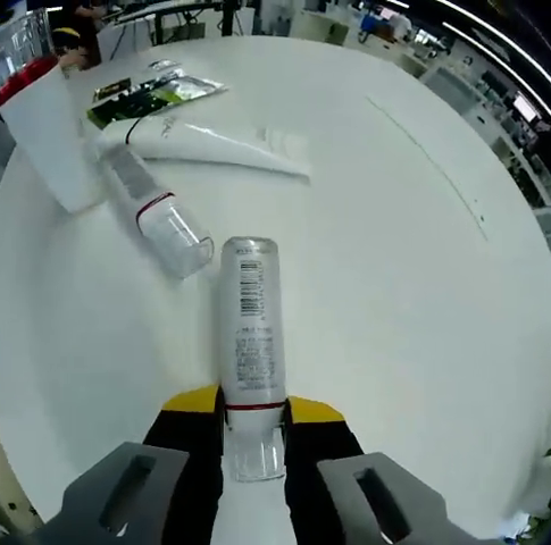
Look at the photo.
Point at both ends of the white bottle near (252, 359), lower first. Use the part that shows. (259, 480) and (247, 237)
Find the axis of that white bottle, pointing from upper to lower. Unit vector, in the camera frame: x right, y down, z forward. x=0.07, y=0.95, z=-0.31
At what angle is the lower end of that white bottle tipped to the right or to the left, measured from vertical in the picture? To the right by 3 degrees
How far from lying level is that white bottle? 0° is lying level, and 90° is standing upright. 3 degrees
